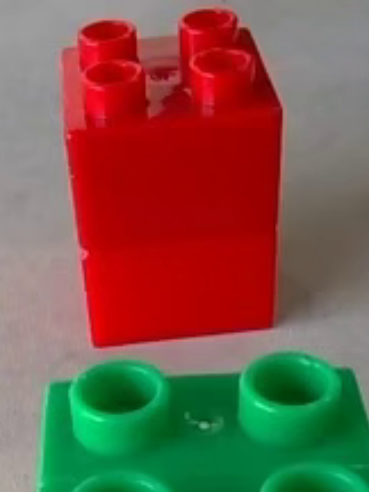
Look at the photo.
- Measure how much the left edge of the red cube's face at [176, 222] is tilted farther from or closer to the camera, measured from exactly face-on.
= Closer by 5°
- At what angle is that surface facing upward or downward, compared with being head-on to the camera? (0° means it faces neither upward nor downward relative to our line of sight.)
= Down by 25°
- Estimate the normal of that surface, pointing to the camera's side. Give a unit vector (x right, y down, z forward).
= [0.08, 0.44, -0.89]
